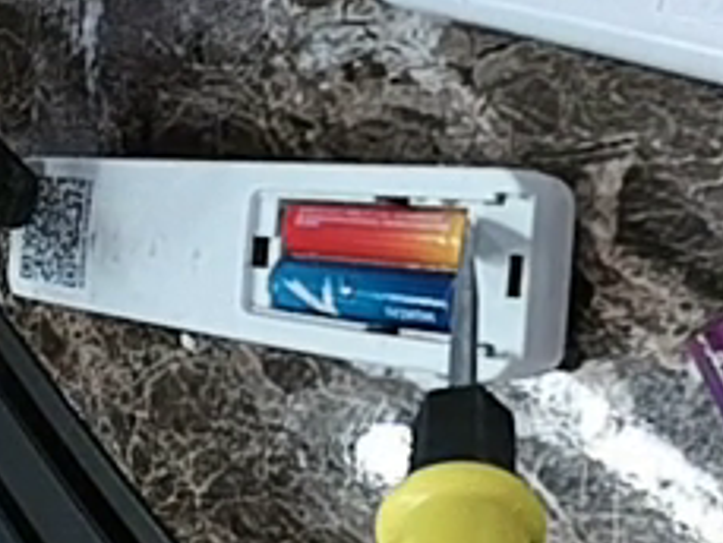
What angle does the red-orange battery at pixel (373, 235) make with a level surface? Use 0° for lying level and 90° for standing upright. 1°
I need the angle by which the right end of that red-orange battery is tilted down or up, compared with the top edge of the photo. down by 4°
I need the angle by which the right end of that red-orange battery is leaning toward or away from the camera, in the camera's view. toward the camera by 36°
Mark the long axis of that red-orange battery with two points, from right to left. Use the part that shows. (463, 241) and (283, 228)
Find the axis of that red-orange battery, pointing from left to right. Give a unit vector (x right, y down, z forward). x=0.80, y=0.08, z=-0.59
